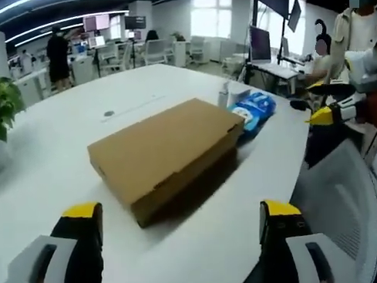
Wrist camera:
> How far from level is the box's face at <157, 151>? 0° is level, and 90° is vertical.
1°.
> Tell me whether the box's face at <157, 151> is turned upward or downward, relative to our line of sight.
Upward.
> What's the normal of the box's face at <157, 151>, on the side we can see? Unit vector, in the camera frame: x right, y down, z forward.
(0.04, -0.77, -0.63)
